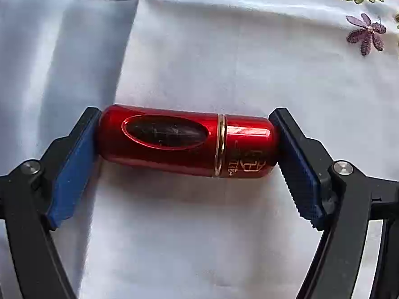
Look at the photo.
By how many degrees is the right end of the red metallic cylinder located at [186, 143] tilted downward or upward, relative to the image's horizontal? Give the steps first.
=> Ends: right [277, 152]; left [97, 127]
Result: Down by 8 deg.
